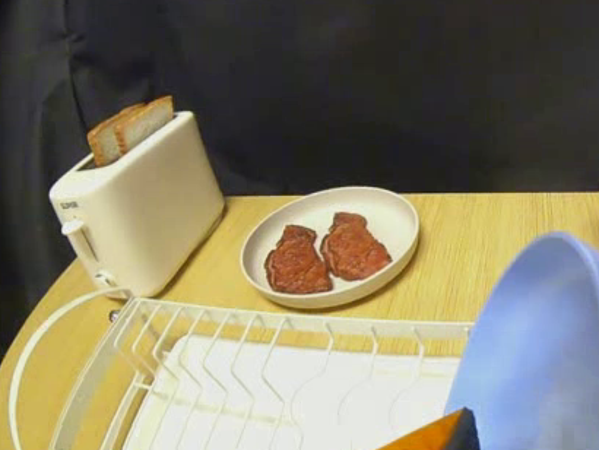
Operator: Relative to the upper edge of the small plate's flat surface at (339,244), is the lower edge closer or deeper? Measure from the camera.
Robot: closer
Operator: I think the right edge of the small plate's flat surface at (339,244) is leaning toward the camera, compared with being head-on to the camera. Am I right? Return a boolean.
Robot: true
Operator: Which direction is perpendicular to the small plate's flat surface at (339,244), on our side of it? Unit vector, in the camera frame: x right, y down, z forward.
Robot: x=-0.26, y=-0.81, z=-0.53
